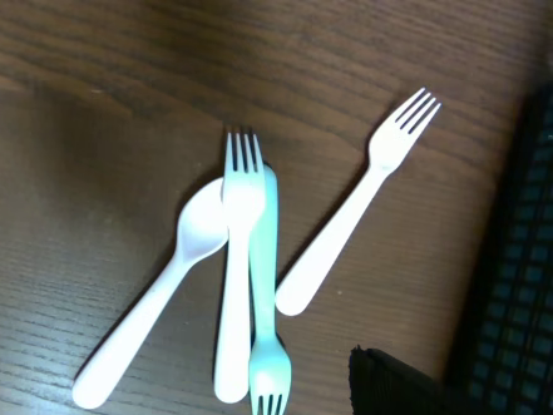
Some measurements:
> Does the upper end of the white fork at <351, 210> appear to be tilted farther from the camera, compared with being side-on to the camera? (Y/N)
Y
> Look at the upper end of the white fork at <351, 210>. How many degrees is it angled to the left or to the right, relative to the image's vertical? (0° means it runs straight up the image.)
Right by 33 degrees
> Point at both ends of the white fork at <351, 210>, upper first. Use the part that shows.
<429, 90> and <283, 313>
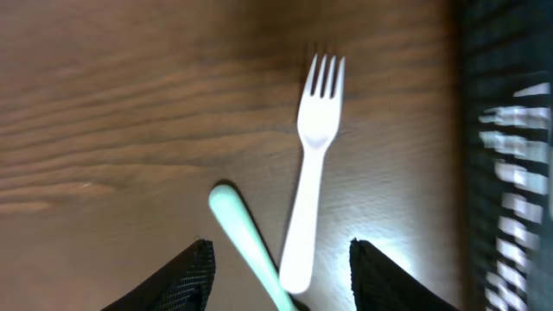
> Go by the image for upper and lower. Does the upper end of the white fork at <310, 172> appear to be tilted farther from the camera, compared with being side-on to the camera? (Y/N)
N
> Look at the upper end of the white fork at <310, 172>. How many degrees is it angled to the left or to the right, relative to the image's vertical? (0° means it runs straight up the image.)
Right by 8 degrees
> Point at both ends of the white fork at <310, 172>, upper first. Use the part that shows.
<326, 55> and <293, 293>
